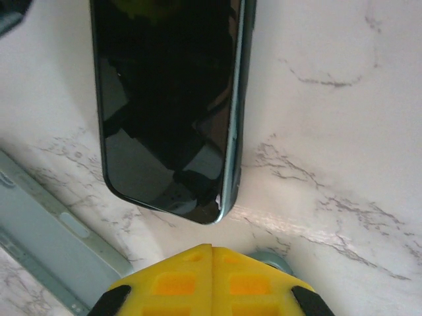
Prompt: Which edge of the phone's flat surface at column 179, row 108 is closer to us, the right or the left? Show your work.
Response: Normal (right, down, forward): [-0.37, 0.29, -0.88]
Result: right

